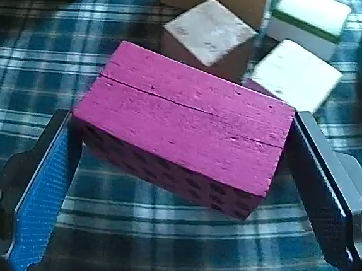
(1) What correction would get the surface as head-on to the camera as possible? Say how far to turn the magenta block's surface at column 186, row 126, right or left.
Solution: turn it 2° left
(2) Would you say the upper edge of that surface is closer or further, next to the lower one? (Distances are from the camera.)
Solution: further
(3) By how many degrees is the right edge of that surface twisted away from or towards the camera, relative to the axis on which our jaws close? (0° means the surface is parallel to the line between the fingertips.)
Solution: 0°
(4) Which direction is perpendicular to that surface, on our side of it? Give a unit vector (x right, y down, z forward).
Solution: [0.01, -0.43, -0.90]
